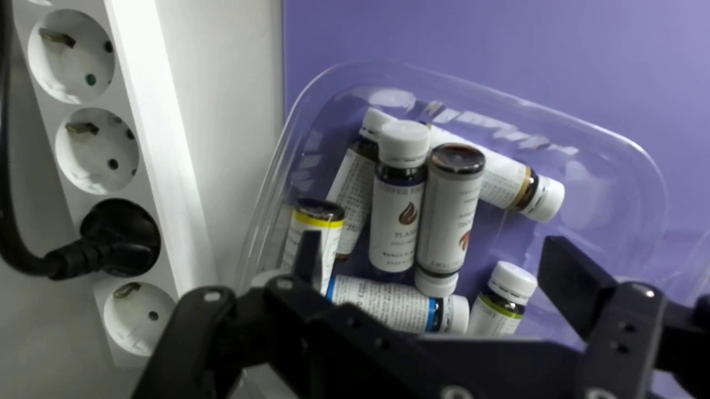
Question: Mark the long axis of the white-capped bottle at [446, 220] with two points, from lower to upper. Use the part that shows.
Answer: [432, 296] and [460, 144]

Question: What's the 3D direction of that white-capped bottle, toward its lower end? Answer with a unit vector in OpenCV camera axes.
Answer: (-0.02, 0.84, 0.54)

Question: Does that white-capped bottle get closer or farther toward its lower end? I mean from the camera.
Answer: Farther.

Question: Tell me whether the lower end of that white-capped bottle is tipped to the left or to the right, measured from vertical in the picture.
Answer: To the left.

